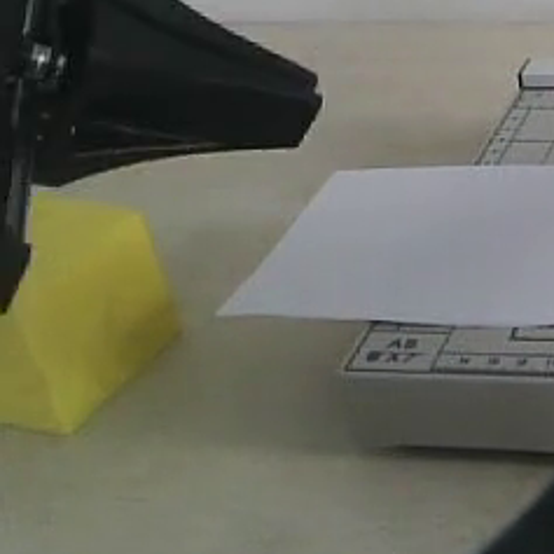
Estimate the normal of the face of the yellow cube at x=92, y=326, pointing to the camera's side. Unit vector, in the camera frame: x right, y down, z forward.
x=0.78, y=0.16, z=-0.60
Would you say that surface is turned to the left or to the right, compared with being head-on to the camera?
to the right
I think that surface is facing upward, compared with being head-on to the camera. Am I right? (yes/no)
no
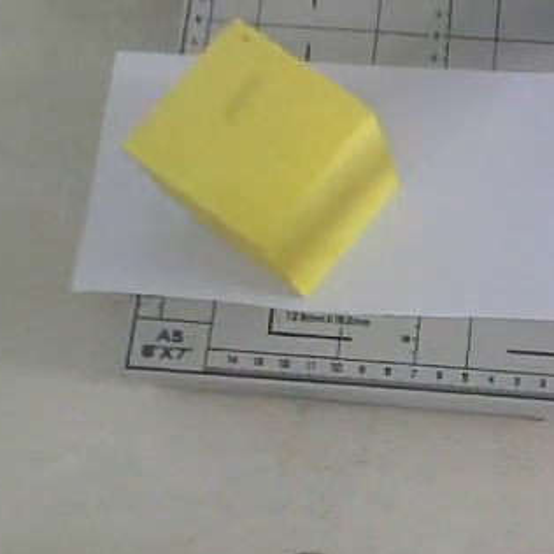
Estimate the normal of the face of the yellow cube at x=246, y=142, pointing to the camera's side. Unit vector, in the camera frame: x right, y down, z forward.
x=-0.27, y=-0.34, z=-0.90
